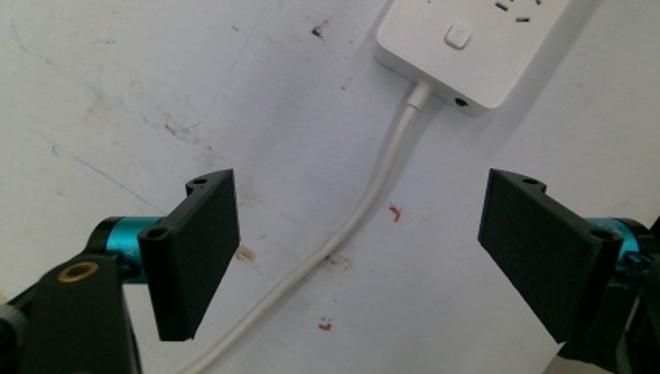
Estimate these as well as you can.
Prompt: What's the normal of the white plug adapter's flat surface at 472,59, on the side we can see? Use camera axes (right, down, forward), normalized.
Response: [-0.07, 0.05, -1.00]

